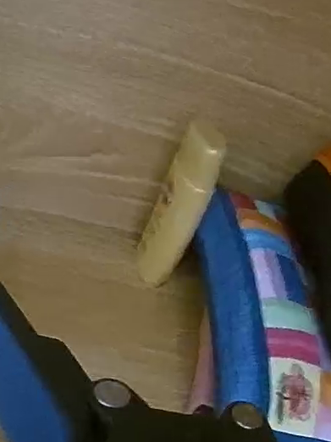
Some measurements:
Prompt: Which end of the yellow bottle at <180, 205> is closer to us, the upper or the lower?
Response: The upper end

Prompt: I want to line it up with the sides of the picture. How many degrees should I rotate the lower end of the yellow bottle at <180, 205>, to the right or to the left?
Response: Turn it to the right by 23 degrees

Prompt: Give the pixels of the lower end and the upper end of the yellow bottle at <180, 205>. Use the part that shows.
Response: <144, 283> and <210, 125>

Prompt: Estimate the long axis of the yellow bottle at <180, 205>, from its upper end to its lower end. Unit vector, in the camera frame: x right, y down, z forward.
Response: x=-0.37, y=0.79, z=0.50

